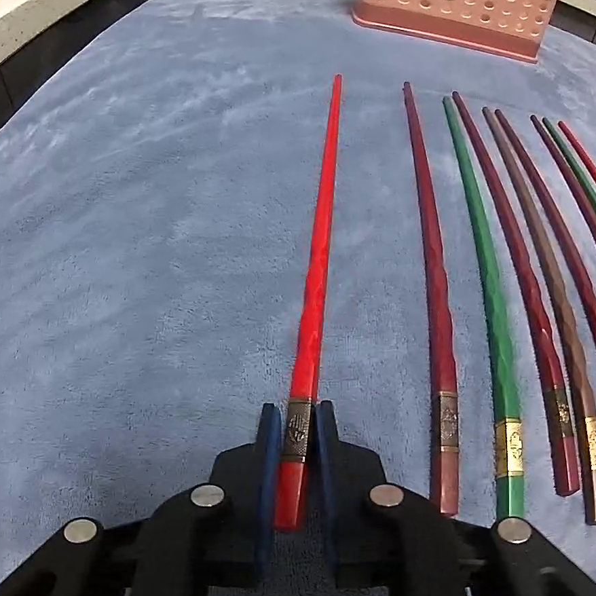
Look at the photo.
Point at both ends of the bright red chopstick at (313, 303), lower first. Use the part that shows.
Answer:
(285, 531) and (338, 74)
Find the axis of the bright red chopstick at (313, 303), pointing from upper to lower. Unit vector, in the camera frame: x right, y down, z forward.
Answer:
[-0.12, 0.83, -0.55]
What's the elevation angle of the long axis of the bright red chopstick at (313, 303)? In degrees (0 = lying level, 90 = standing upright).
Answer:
0 degrees
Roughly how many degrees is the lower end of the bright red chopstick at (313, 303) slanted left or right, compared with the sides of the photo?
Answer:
7 degrees left
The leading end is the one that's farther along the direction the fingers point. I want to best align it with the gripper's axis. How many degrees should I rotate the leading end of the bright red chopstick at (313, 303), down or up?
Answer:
turn it 42 degrees down
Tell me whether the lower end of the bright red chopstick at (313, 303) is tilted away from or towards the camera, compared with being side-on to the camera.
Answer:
towards the camera
